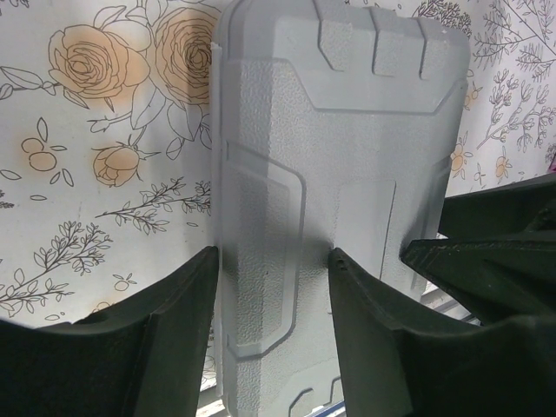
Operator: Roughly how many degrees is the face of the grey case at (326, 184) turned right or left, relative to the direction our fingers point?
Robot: right by 30 degrees
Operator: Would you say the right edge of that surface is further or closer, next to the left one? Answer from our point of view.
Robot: further
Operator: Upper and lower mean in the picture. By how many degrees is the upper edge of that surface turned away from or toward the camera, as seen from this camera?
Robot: toward by 17 degrees
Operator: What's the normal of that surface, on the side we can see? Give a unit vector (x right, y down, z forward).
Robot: [0.45, 0.30, -0.84]
